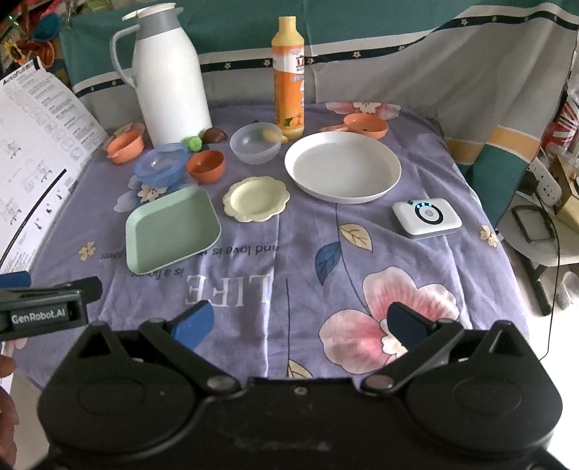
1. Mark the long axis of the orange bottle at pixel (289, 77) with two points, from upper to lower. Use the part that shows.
(287, 16) and (291, 140)
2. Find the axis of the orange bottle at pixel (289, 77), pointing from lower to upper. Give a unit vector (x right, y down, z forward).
x=-0.04, y=-0.67, z=-0.74
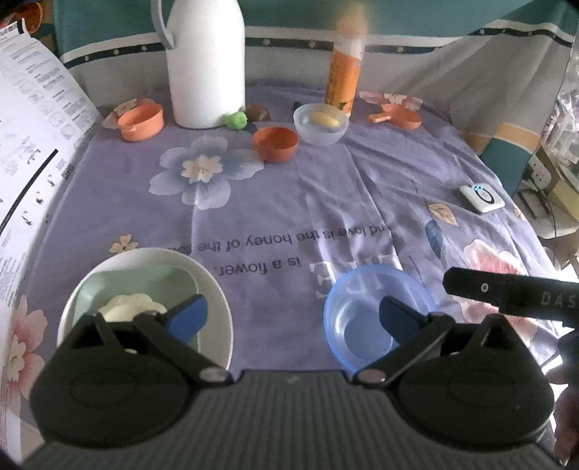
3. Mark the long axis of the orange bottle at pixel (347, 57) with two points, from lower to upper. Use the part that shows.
(337, 113) and (355, 2)
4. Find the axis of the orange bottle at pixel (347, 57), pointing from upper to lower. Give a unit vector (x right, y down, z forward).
x=-0.08, y=0.67, z=0.73
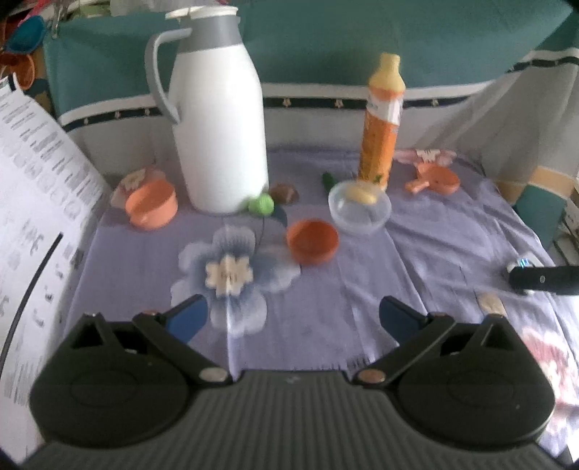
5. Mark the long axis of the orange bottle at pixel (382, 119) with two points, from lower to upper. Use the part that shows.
(370, 185) and (392, 53)
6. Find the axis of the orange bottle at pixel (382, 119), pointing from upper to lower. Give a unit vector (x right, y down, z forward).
x=-0.02, y=0.76, z=0.65
